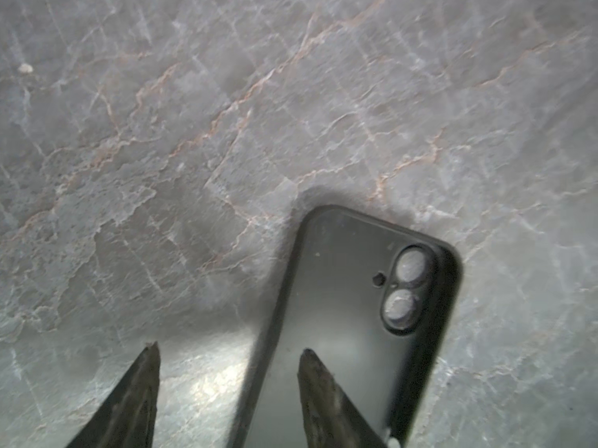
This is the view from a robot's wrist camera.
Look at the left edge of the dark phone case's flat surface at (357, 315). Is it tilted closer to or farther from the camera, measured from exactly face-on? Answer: Closer to the camera.
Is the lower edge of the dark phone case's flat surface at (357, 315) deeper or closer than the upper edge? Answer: Deeper.
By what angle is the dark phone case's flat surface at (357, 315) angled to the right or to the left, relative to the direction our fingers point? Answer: To the right by 7 degrees.
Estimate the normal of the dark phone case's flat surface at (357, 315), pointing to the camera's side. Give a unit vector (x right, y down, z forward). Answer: x=0.37, y=0.12, z=-0.92
